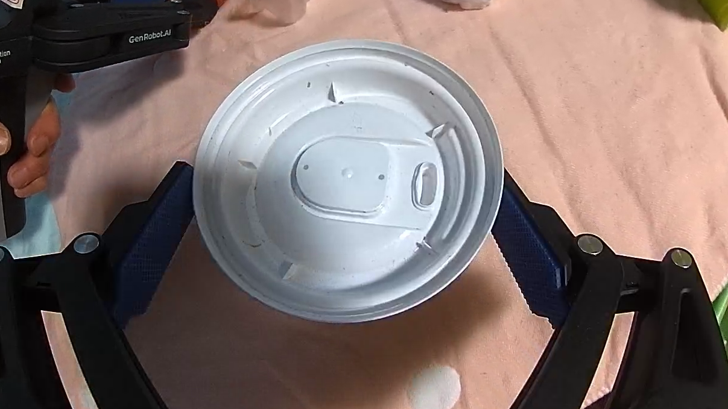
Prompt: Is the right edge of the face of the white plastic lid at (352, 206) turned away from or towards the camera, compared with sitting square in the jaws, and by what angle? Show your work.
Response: Normal (right, down, forward): (-0.07, -0.22, -0.97)
Line between the fingertips: (1.00, -0.01, 0.07)
Result: Towards the camera by 8 deg

